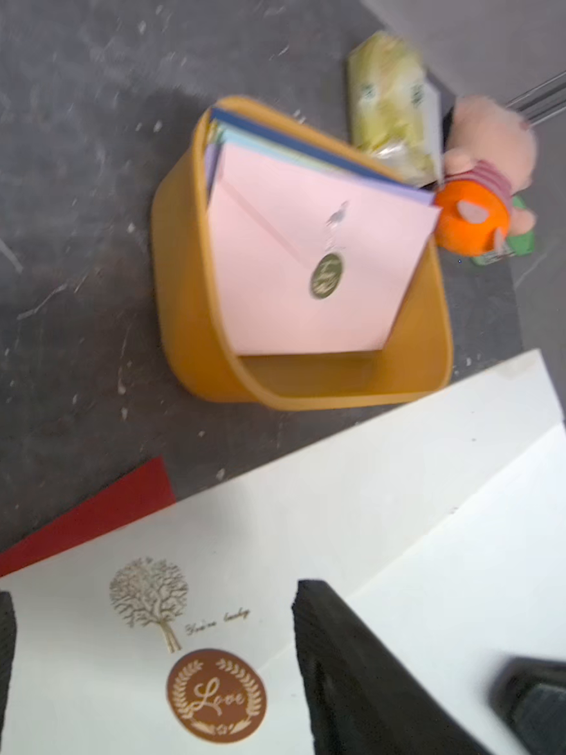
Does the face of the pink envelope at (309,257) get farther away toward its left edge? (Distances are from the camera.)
No.
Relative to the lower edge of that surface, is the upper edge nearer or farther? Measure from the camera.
Nearer.
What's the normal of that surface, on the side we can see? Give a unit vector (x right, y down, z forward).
(0.68, 0.43, -0.59)
